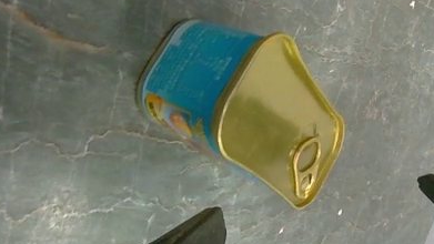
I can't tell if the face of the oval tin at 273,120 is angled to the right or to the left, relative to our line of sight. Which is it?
right

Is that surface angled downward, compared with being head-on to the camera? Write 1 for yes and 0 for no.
1

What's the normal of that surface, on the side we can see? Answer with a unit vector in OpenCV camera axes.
x=0.70, y=0.30, z=-0.65

